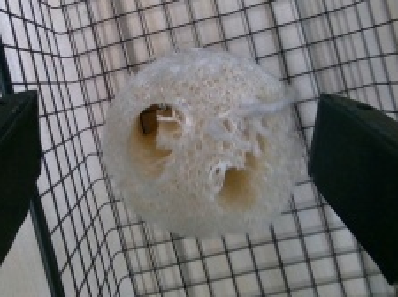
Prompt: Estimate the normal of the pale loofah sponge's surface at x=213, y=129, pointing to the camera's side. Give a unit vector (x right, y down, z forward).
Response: [-0.09, 0.34, -0.94]

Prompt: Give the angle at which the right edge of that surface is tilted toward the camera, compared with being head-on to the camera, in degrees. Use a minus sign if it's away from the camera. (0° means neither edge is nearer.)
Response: 3

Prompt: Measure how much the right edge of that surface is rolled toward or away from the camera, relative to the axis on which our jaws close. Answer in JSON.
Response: {"direction": "toward", "degrees": 14}

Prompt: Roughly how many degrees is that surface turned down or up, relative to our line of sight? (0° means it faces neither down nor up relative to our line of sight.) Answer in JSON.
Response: {"direction": "down", "degrees": 17}

